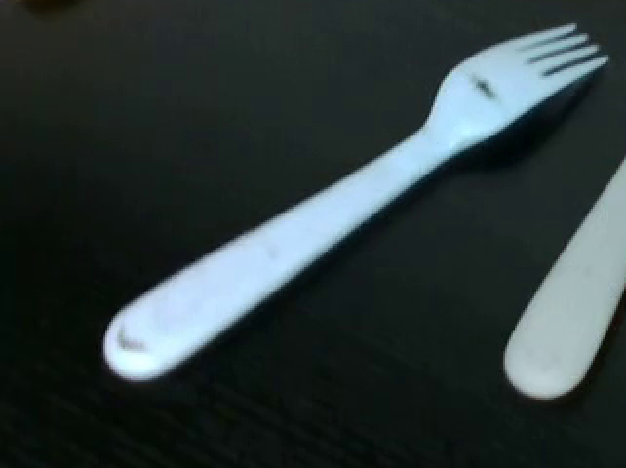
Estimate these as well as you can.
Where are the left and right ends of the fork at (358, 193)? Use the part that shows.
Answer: (113, 370) and (586, 28)
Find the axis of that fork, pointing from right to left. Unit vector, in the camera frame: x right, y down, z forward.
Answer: x=-0.80, y=0.60, z=-0.05
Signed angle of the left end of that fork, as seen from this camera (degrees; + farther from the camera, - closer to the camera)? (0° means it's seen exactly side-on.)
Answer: -6
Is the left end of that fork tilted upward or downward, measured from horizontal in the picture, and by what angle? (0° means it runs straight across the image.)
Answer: 36 deg down
